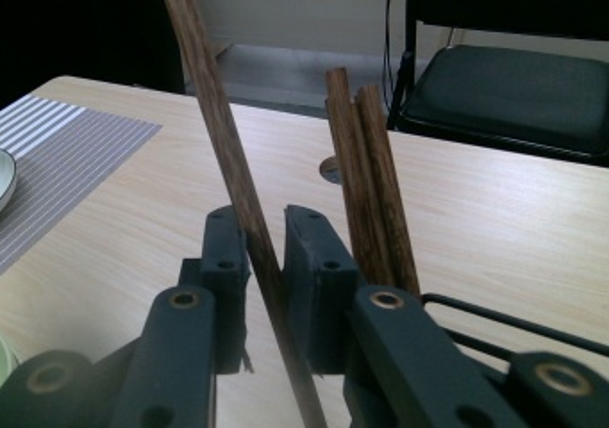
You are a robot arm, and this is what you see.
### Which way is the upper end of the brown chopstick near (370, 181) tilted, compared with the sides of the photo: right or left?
left

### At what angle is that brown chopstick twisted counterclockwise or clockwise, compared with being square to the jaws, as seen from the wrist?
counterclockwise by 15 degrees

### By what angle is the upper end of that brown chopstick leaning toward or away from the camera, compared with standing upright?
away from the camera by 34 degrees

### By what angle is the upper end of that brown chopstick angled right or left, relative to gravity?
left by 23 degrees

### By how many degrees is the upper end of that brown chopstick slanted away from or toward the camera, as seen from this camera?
toward the camera by 7 degrees

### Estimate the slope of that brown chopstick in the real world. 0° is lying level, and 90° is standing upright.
52 degrees

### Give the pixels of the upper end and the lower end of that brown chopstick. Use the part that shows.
(344, 65) and (395, 298)

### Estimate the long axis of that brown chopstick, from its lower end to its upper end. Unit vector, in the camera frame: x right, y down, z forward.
(-0.22, -0.96, -0.16)

